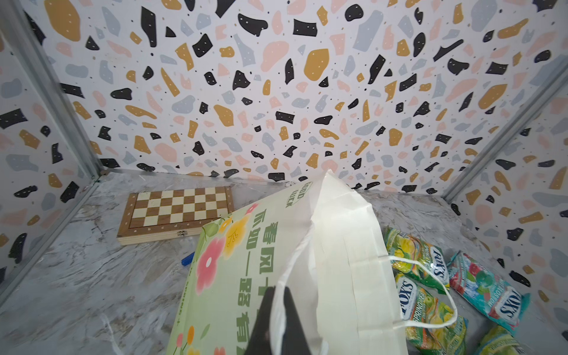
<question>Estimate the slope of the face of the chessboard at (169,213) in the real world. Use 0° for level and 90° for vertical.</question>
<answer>1°.</answer>
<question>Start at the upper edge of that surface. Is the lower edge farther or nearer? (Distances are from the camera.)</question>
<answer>Nearer.</answer>
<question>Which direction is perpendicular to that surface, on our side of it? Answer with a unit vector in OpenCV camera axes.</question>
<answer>x=0.18, y=-0.75, z=-0.64</answer>
